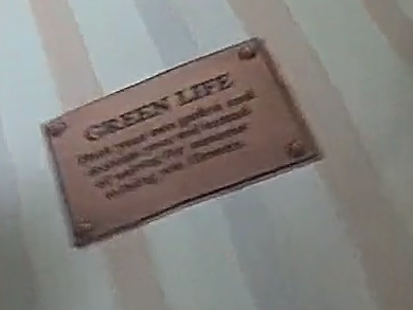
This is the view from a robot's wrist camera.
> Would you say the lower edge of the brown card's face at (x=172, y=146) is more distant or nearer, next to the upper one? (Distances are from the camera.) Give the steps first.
Normal (right, down, forward): [-0.23, -0.50, -0.83]
Result: Nearer.
